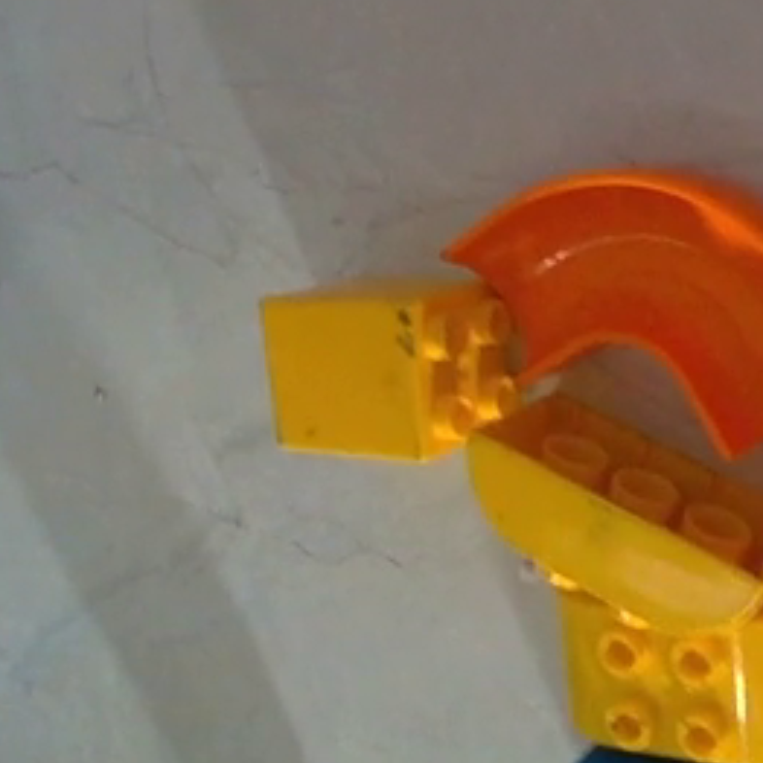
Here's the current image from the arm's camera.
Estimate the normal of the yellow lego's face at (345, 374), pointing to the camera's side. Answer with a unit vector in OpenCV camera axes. [-0.63, 0.20, -0.75]
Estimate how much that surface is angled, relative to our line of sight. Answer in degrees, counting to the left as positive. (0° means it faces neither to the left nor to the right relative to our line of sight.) 41
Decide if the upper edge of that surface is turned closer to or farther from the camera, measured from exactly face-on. Closer.
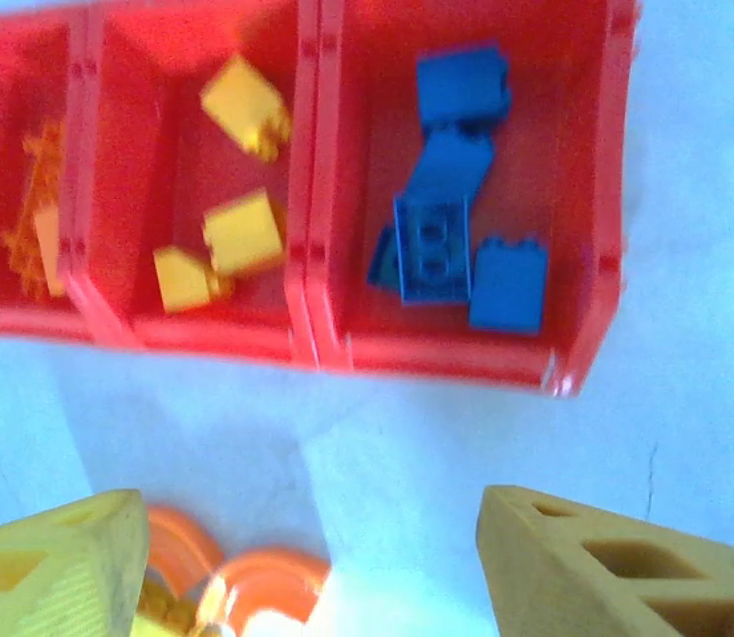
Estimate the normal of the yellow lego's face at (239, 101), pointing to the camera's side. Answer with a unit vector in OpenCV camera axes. [-0.14, 0.03, -0.99]
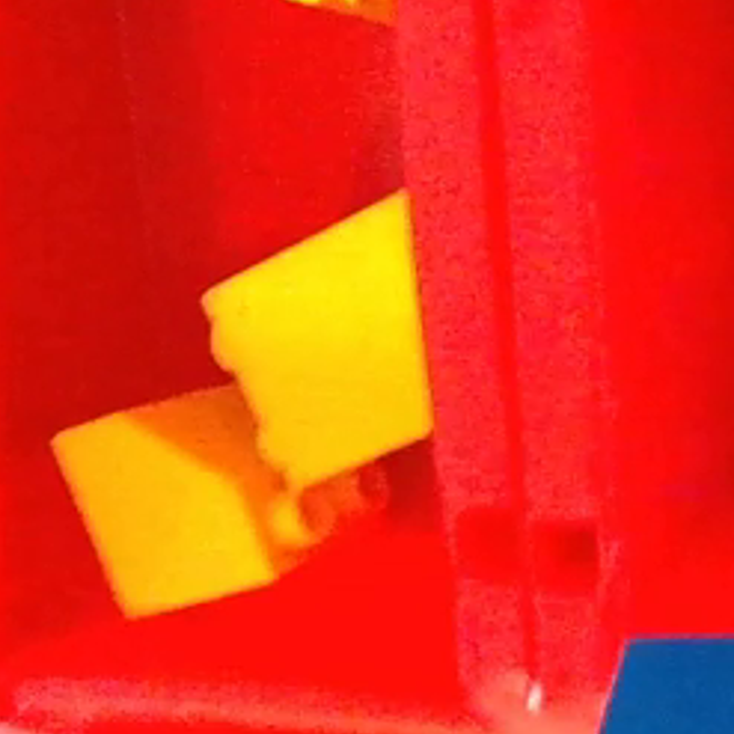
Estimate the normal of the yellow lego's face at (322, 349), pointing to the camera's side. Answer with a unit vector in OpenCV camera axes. [-0.57, 0.17, -0.80]
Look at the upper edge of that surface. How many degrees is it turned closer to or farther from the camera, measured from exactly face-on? 12 deg closer.
